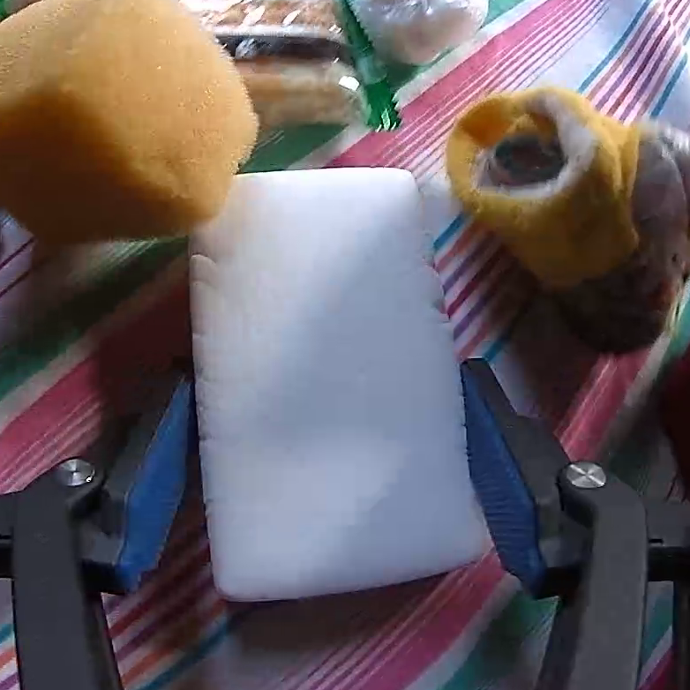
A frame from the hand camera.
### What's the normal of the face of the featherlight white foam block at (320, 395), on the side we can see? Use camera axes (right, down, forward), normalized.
(0.13, -0.28, -0.95)

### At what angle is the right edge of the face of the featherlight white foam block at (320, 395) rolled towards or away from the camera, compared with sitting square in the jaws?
5 degrees away

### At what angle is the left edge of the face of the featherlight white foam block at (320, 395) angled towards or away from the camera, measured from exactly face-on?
5 degrees towards

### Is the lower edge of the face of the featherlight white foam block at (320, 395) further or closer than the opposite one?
Closer

